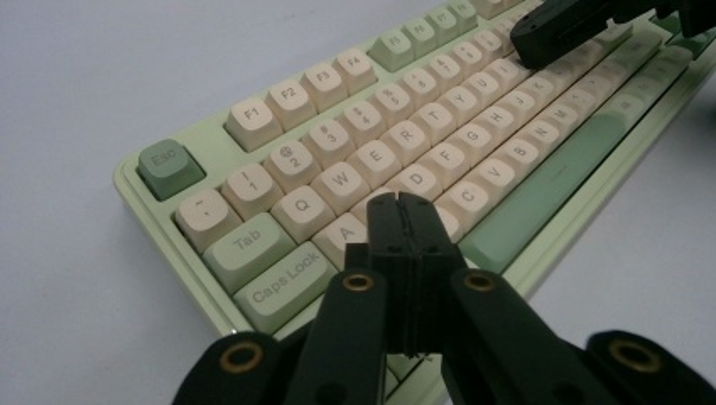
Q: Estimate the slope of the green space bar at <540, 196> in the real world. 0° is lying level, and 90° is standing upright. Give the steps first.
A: Ends: upper <616, 118>; lower <474, 263>
Axis, lower to upper (right, down, forward): (0.73, -0.54, 0.42)
Up: (0.06, -0.56, -0.82)
Result: 0°
